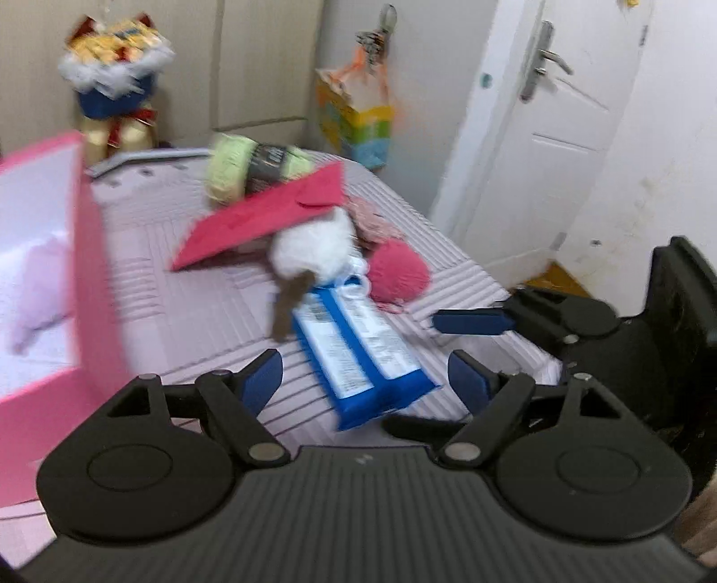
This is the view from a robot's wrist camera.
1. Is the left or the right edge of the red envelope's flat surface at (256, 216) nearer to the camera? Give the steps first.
Normal (right, down, forward): x=-0.33, y=-0.65, z=-0.68
Result: Right
